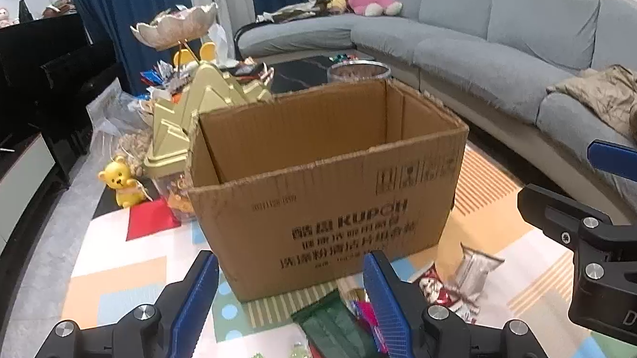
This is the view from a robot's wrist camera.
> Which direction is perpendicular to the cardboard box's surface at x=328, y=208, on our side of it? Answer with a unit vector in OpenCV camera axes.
[0.28, 0.58, -0.77]
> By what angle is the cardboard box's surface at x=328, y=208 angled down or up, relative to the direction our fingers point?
21° down
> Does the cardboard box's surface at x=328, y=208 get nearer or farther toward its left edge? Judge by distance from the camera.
Nearer
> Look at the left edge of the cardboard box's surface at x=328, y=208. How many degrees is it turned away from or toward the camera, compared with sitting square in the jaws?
12° toward
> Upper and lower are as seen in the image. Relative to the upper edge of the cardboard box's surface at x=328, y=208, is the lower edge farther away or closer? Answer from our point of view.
Farther away
